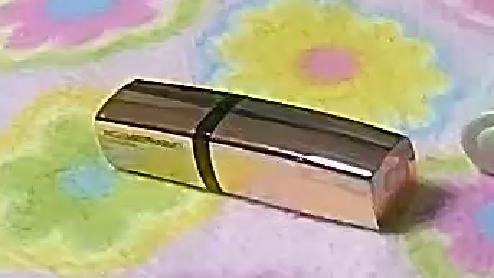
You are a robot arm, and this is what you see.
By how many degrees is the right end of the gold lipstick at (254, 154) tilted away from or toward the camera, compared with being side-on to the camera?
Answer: 31 deg toward
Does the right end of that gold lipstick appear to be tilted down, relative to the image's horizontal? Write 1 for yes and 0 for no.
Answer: 1
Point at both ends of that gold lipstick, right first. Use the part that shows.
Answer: (411, 201) and (94, 116)
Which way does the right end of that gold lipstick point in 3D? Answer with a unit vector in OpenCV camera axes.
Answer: [0.82, 0.24, -0.51]
